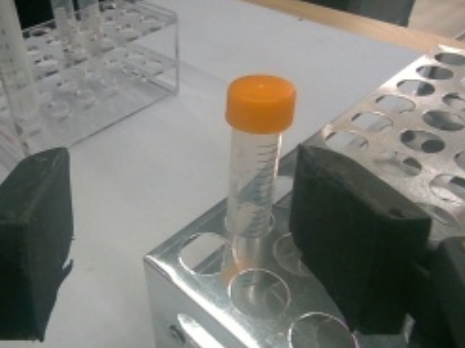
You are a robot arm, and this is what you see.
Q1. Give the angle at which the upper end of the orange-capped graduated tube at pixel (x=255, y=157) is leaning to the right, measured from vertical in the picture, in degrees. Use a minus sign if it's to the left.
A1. 6

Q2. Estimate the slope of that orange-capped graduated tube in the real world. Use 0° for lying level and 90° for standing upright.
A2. 85 degrees.

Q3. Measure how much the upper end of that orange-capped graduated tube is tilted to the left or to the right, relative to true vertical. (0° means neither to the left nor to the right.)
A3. 1 degree left.

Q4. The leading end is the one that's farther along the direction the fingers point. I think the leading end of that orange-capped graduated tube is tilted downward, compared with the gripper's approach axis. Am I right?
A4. Yep.

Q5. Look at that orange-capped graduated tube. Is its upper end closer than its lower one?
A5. Yep.

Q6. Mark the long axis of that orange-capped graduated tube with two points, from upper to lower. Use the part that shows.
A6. (x=263, y=76) and (x=247, y=237)

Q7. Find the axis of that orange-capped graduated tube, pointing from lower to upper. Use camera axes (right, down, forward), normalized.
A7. x=0.05, y=-0.81, z=-0.59

